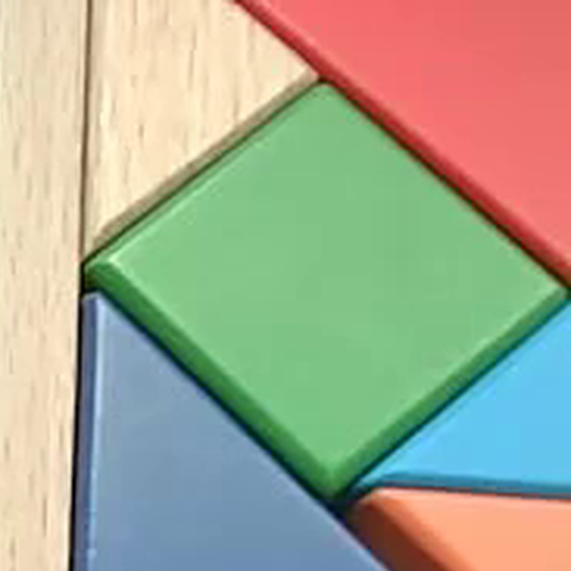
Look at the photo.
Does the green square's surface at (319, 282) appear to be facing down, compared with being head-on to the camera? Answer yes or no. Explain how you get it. Normal (right, down, forward): x=0.31, y=-0.54, z=-0.78
Result: No.
